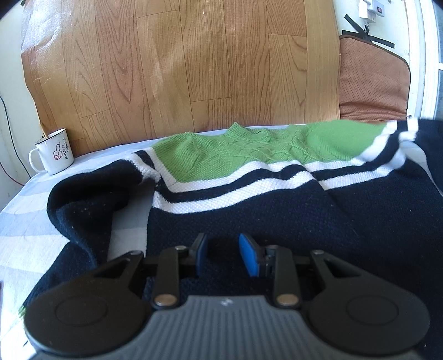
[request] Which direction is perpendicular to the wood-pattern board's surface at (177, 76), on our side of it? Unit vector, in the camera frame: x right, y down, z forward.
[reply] (0.14, 0.52, -0.84)
